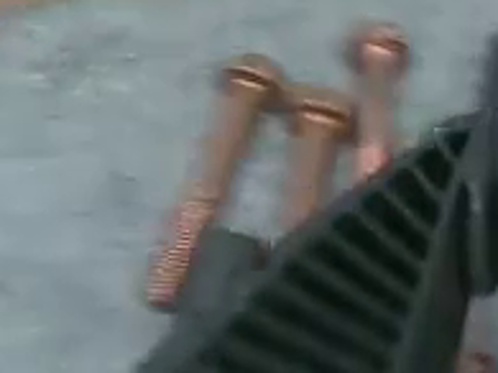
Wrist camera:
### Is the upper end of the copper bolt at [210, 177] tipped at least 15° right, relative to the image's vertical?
Yep.

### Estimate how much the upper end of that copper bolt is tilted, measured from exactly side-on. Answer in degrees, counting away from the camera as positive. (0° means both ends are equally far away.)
30

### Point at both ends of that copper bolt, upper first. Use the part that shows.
[265, 57] and [152, 306]

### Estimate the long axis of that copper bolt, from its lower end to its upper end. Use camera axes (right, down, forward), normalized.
[0.31, -0.81, 0.50]

